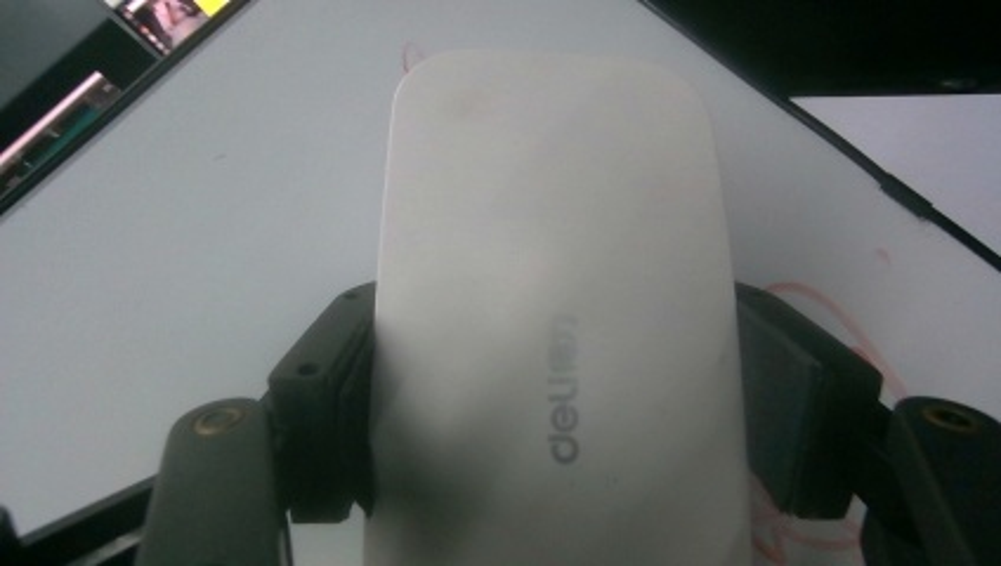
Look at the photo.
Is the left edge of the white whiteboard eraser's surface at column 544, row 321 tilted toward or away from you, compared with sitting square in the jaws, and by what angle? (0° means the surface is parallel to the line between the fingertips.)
2° toward
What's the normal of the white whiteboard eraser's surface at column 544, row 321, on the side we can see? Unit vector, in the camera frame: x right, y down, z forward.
x=0.03, y=-0.19, z=-0.98
